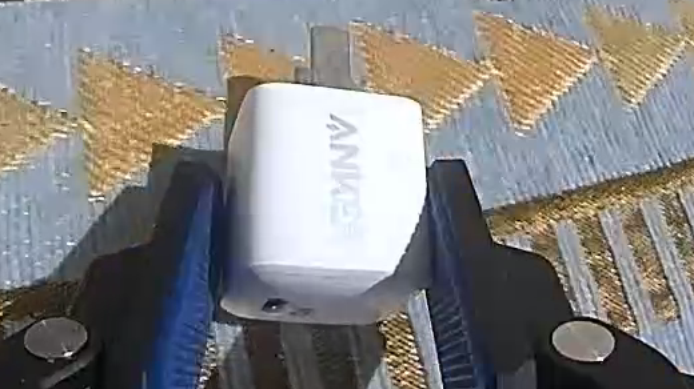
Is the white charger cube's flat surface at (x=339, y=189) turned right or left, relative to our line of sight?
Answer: Right
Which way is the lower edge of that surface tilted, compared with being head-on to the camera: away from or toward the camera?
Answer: Toward
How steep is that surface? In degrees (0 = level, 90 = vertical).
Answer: 4 degrees
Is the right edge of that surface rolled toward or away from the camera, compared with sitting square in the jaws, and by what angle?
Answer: Away by 14 degrees
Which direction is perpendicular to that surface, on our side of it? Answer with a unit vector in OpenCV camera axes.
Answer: [0.30, -0.34, -0.89]
